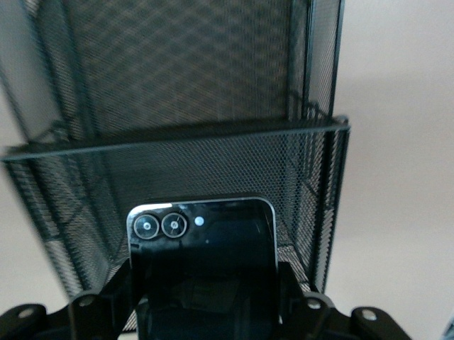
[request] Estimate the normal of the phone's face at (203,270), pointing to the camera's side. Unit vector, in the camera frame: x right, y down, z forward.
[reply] (0.04, 0.08, -1.00)
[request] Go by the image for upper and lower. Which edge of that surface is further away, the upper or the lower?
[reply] Lower.
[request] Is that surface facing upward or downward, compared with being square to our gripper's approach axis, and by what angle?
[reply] Up by 2 degrees.
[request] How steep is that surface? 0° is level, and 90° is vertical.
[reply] 22 degrees.
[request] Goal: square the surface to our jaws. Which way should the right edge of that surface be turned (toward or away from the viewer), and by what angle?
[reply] Turn it toward the viewer by 2 degrees.
